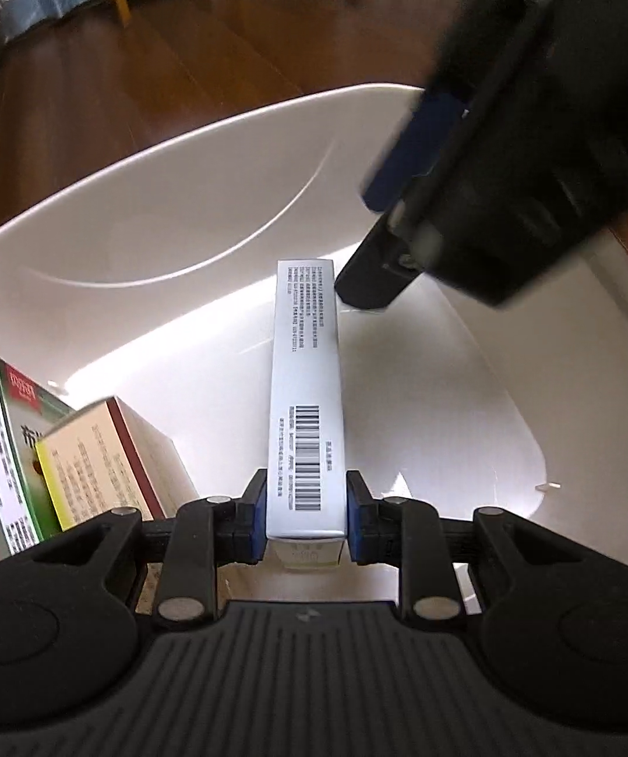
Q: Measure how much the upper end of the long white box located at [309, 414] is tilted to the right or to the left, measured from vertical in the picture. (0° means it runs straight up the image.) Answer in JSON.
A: {"direction": "none", "degrees": 0}
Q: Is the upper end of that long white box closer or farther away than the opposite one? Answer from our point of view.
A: farther away
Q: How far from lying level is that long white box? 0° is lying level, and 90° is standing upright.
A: 9 degrees
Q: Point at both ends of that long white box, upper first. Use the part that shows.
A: [309, 259] and [308, 568]
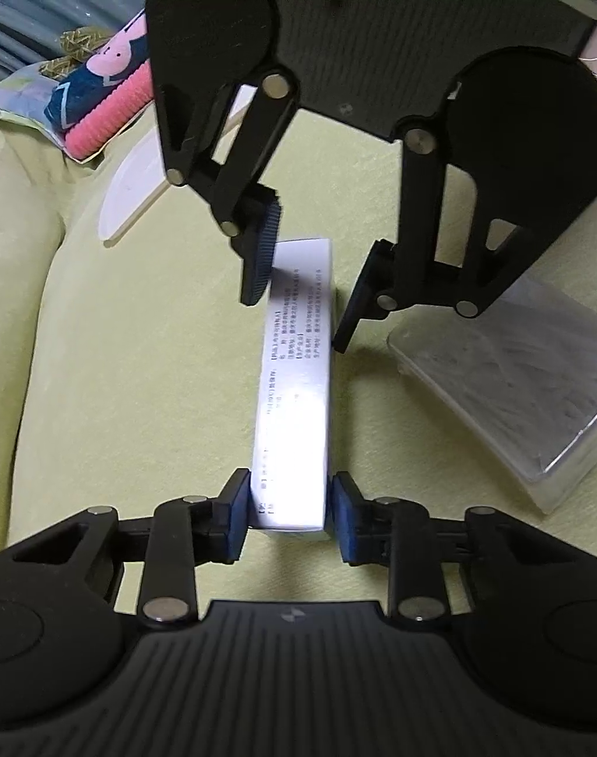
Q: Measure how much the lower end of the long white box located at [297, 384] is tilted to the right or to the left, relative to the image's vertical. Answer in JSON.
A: {"direction": "left", "degrees": 4}
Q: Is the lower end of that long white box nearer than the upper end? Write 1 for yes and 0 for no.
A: 1
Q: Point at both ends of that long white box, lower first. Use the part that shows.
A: [287, 531] and [306, 237]
